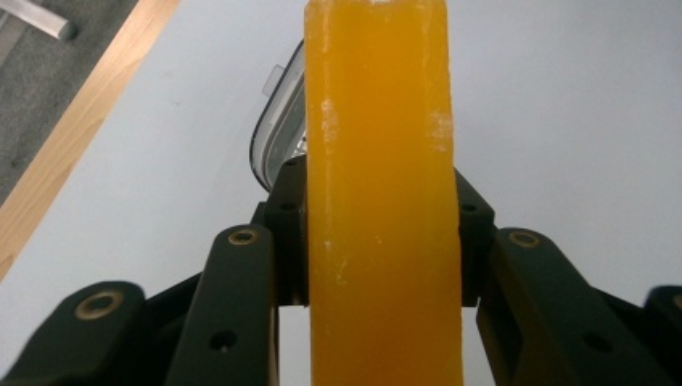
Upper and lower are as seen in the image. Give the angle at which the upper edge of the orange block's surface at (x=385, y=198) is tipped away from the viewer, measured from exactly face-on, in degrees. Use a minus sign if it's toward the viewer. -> 3
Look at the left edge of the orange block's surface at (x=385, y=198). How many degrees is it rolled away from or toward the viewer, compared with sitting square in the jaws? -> Toward by 2°.
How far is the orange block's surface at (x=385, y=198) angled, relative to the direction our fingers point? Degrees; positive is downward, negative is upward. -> -21
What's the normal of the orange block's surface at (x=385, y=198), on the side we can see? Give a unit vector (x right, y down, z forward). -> x=0.03, y=-0.06, z=-1.00
